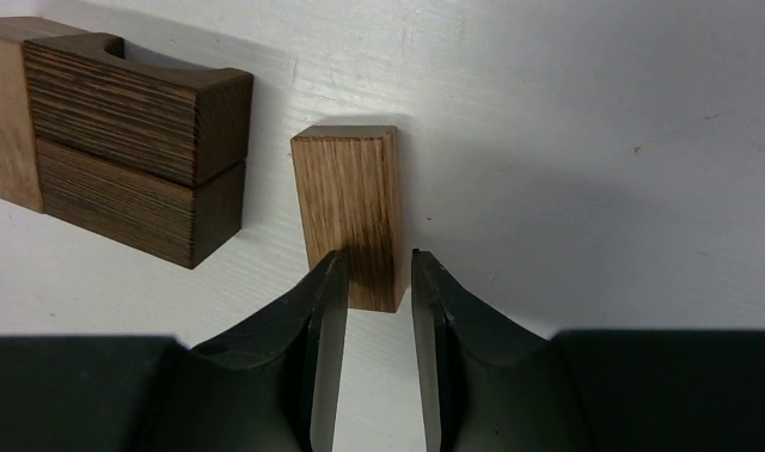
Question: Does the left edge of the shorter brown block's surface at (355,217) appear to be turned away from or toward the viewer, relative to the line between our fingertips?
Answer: away from the viewer

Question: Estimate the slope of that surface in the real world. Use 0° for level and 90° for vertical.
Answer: 1 deg

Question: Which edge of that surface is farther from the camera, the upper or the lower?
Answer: the lower edge

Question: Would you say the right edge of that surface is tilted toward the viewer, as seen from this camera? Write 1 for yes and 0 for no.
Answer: 1

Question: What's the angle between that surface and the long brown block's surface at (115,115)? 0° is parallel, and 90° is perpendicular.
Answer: 1 deg

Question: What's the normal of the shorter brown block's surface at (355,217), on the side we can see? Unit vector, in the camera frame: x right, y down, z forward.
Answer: x=-0.26, y=0.43, z=-0.87

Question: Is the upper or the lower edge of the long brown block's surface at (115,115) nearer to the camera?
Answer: the upper edge

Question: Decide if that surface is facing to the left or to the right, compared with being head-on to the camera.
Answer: to the left

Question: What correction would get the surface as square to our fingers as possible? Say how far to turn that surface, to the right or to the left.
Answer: turn it 17 deg to the right

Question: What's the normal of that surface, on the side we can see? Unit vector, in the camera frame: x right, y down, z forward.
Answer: x=-0.27, y=0.43, z=-0.86

